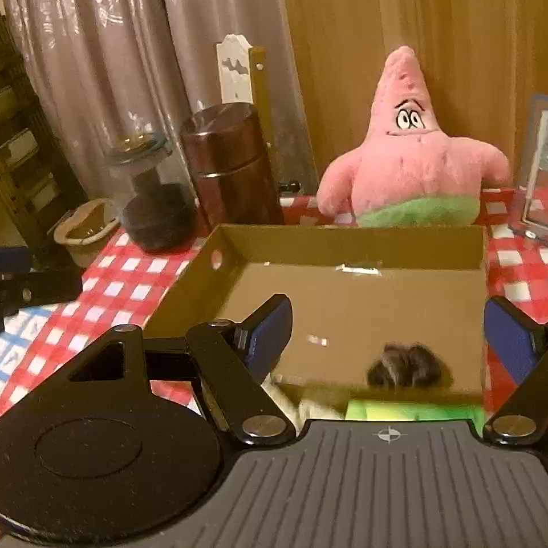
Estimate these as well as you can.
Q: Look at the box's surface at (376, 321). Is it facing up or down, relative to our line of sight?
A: Up.
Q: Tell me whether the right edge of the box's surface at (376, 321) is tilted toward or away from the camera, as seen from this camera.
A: Toward the camera.
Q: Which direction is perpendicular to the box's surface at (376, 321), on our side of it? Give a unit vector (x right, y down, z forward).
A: x=-0.28, y=-0.72, z=-0.63
